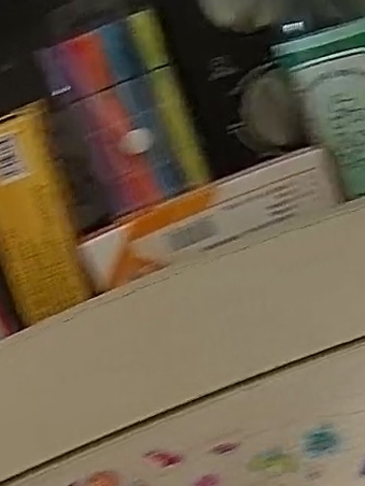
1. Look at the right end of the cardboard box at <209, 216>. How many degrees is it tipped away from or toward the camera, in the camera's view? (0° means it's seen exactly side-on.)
4° away
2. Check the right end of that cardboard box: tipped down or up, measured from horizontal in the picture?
Up
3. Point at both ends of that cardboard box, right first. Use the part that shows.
<335, 173> and <84, 266>
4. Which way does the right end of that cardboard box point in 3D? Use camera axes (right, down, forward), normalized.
(0.93, -0.36, 0.03)
